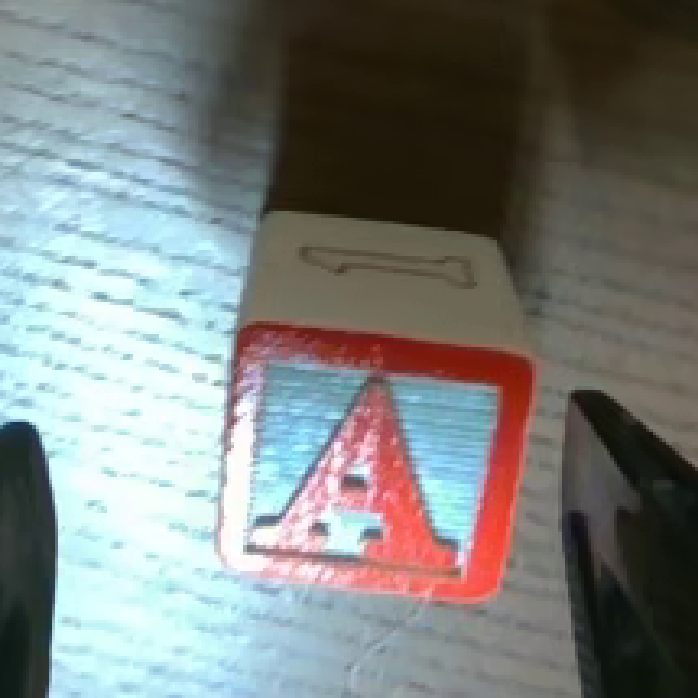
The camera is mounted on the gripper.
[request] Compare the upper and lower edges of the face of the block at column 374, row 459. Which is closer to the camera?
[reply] upper
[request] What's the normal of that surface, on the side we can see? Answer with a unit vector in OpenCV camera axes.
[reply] [-0.01, 0.45, -0.89]
